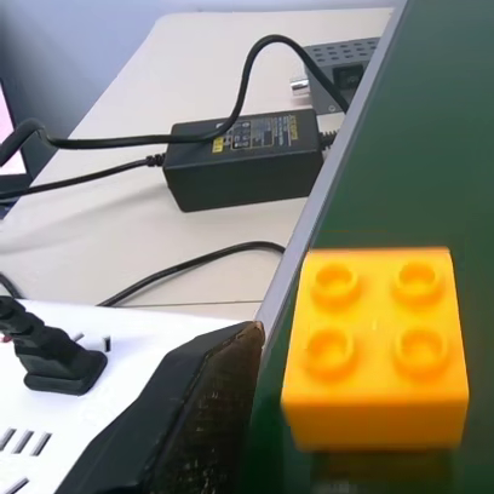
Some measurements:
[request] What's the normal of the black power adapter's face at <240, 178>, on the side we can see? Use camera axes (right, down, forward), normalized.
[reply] [-0.06, 0.62, -0.78]
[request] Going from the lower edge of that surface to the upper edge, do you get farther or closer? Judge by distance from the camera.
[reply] Closer.
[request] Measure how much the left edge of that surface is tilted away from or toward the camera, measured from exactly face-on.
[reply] 5° away.
